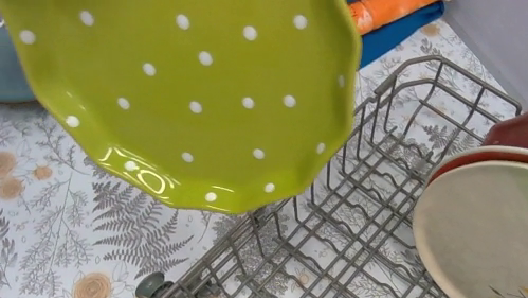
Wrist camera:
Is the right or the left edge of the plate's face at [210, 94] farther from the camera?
Left
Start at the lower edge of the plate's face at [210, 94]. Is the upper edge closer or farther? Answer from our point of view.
Closer
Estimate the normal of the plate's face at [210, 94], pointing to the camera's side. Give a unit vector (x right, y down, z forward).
[-0.29, 0.45, -0.84]
